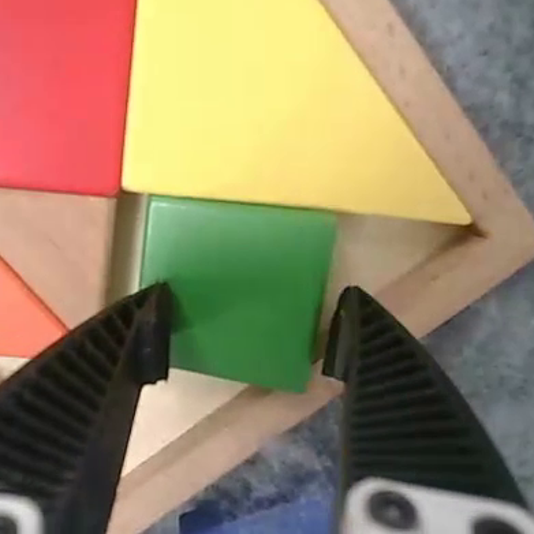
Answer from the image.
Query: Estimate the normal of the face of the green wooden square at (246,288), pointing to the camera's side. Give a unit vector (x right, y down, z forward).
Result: x=0.06, y=0.31, z=-0.95
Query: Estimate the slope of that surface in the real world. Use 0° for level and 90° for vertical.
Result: 5 degrees
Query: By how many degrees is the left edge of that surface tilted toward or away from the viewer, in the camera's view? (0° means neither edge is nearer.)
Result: 2 degrees toward
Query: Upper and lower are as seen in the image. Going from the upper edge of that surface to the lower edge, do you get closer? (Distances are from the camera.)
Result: nope
